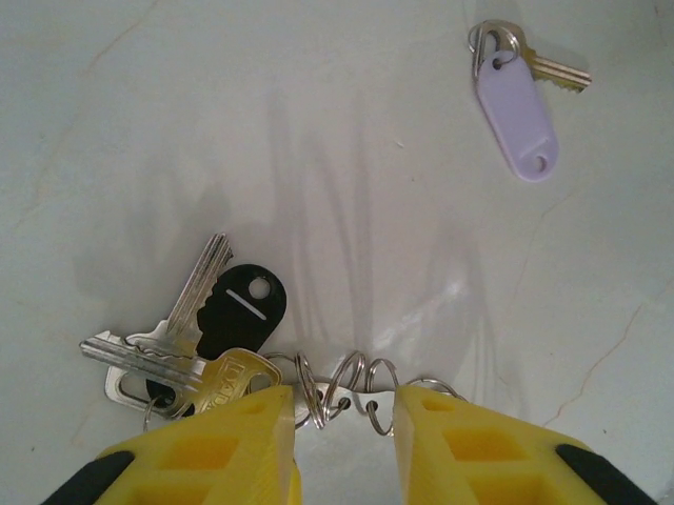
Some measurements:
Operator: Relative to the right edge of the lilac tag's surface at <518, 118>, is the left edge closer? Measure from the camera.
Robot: yes
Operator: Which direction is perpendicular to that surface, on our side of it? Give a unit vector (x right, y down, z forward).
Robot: (0.31, 0.05, -0.95)
